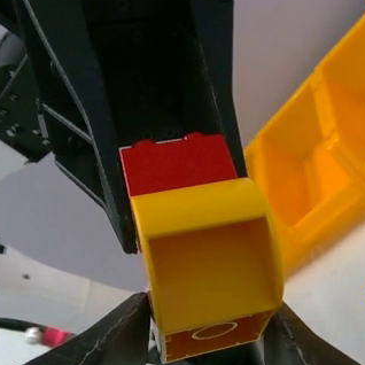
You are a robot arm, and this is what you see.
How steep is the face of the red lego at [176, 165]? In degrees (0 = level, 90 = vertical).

63°.

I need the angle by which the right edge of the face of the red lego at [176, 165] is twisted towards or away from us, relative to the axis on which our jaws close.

6° away.

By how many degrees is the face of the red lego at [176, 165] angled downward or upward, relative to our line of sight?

33° up.

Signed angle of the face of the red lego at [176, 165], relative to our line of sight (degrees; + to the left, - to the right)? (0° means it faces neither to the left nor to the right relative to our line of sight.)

0

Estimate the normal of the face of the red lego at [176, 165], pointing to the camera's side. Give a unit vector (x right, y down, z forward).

[0.02, -0.52, -0.86]

